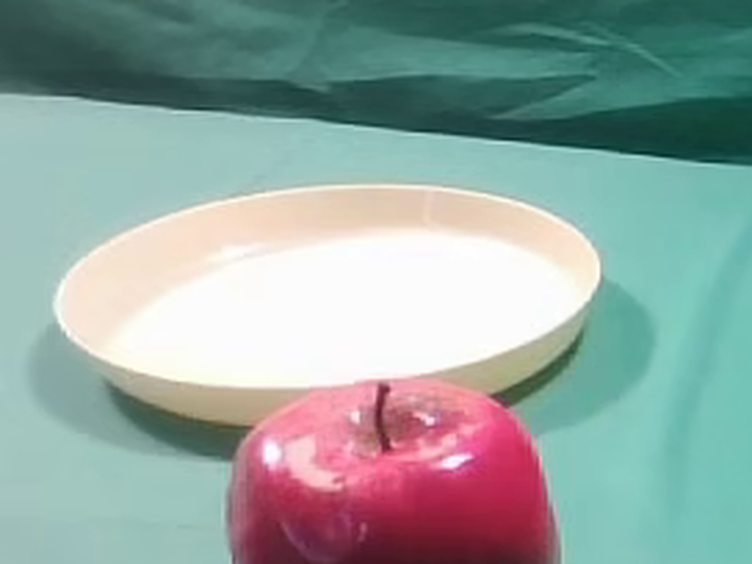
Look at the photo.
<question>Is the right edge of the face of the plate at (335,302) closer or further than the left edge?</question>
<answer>Closer</answer>
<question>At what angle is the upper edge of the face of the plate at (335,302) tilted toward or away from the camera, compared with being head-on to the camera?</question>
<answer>66° away from the camera</answer>
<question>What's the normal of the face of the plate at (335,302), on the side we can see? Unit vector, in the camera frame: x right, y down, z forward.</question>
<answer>(-0.13, -0.91, -0.40)</answer>
